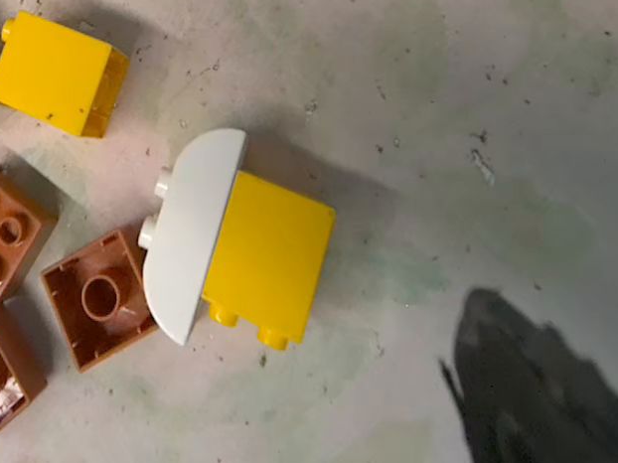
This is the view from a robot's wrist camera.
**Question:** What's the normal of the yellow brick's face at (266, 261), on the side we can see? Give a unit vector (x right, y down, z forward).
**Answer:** [0.09, 0.12, -0.99]

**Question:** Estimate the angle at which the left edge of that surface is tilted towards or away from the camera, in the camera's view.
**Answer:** towards the camera by 2 degrees

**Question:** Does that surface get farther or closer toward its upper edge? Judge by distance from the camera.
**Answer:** closer

